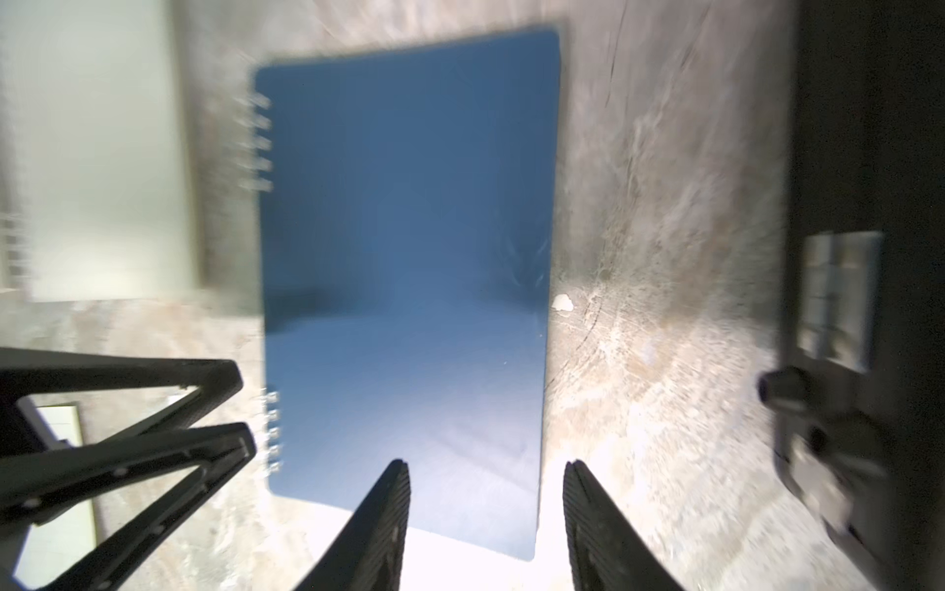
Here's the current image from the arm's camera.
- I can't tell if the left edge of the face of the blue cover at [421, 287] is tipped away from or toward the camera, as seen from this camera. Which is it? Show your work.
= Normal (right, down, forward): [-0.26, 0.12, -0.96]
Result: Away.
